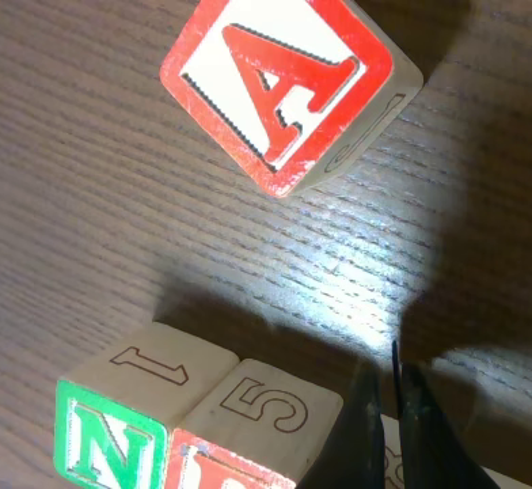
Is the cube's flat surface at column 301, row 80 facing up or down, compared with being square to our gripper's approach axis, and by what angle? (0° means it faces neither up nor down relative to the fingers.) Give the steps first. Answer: Normal (right, down, forward): (-0.46, 0.27, -0.84)
Fingers: (0.23, -0.42, 0.88)
Result: 8 degrees up.
